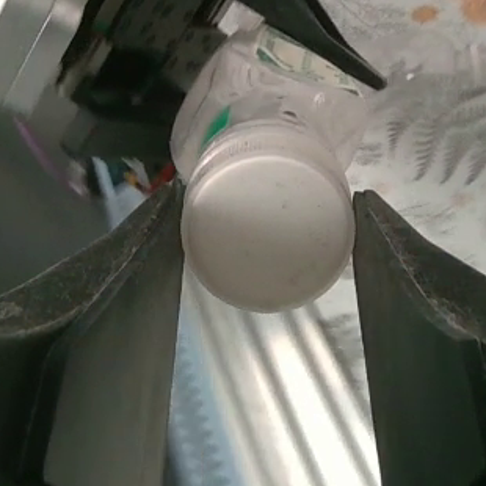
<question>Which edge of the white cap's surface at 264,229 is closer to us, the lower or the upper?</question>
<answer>Upper.</answer>
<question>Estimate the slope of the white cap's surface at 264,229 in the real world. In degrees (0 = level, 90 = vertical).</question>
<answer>56°.</answer>
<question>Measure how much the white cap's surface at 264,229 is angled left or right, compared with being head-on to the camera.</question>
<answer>0°.</answer>
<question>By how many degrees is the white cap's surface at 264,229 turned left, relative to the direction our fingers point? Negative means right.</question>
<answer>-2</answer>
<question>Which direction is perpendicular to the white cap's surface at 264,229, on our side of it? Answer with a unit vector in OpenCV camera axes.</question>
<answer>(-0.03, 0.43, -0.90)</answer>
